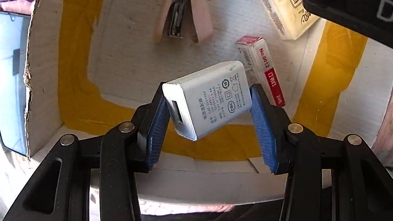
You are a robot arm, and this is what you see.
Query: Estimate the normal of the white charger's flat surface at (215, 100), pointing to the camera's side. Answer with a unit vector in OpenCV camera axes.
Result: x=0.52, y=0.10, z=-0.85
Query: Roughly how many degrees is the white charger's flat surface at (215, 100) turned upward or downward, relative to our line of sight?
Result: Down by 4°.
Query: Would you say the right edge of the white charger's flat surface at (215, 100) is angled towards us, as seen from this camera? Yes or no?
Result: No.
